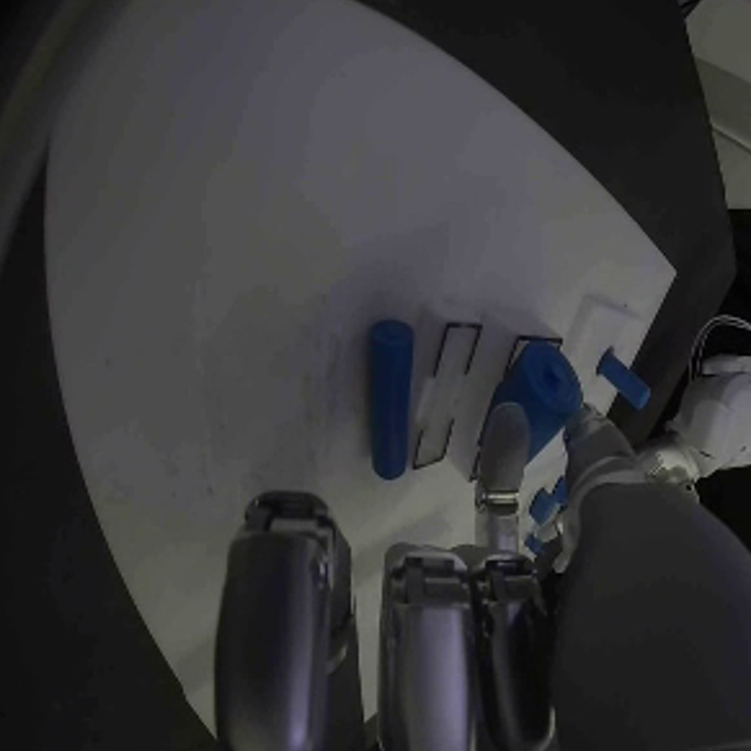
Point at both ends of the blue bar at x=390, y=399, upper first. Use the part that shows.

x=391, y=318 and x=393, y=478

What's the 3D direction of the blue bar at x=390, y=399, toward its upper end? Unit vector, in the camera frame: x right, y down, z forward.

x=-0.04, y=-0.85, z=-0.52

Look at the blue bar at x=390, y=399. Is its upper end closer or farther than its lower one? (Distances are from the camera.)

closer

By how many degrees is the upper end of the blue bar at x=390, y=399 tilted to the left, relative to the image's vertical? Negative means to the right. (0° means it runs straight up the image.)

1

